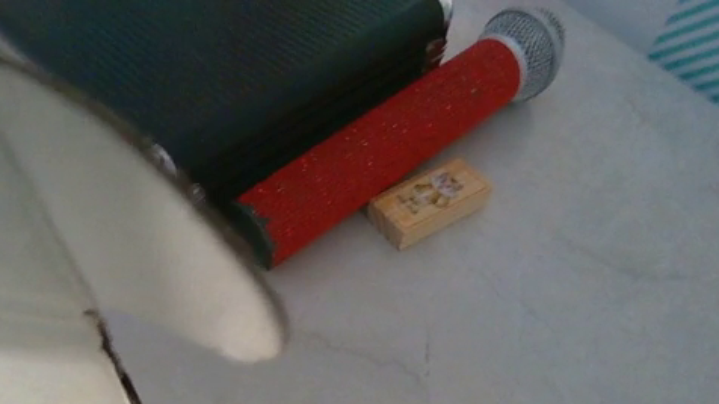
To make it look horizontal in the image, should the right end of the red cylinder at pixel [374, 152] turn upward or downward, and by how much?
Turn it 34° down.

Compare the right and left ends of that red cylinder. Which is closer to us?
Left.

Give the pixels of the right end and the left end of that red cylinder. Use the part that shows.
[515, 56] and [254, 233]

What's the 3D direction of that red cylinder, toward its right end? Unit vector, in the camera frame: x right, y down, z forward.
x=0.70, y=-0.48, z=0.53

